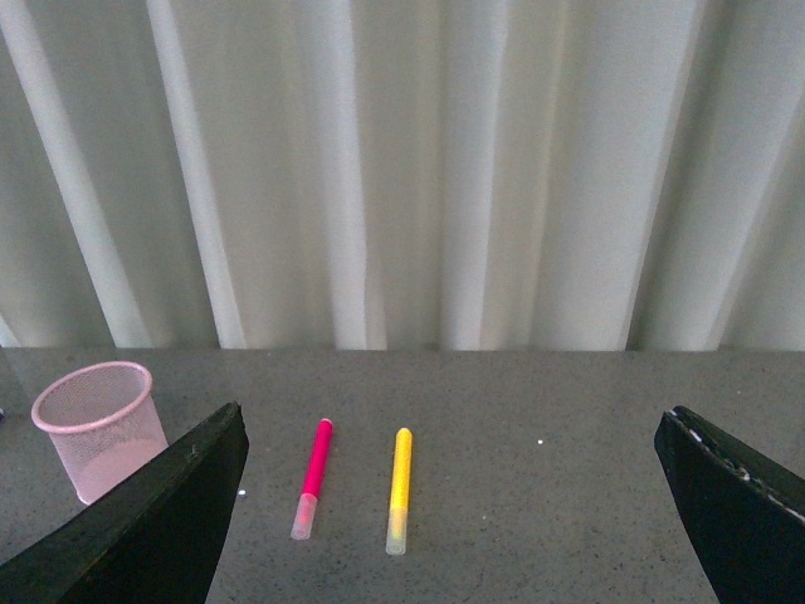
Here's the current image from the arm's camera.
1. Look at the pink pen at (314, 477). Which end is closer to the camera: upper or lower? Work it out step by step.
Ends: upper (327, 419); lower (299, 540)
Axis, lower to upper (right, down, forward): (0.04, -0.51, 0.86)
Result: lower
